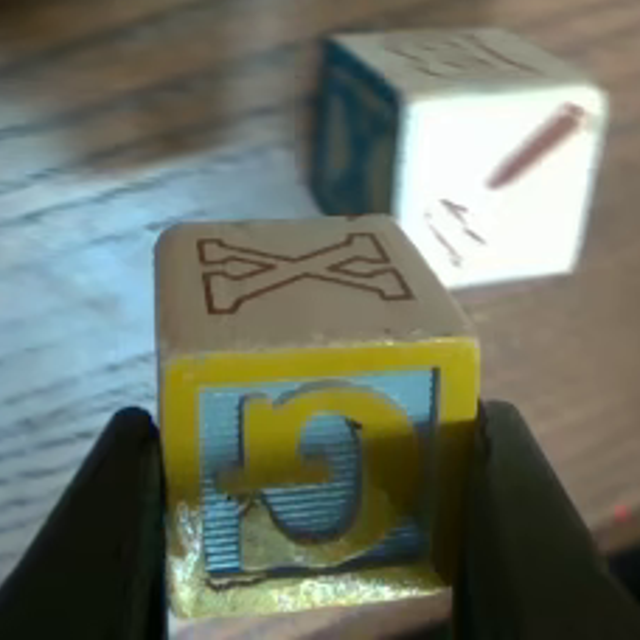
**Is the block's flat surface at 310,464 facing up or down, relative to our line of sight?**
down

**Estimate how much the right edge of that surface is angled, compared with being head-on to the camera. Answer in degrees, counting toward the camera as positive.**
-8

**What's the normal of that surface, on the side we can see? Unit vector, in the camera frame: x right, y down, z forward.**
(0.14, 0.33, -0.93)

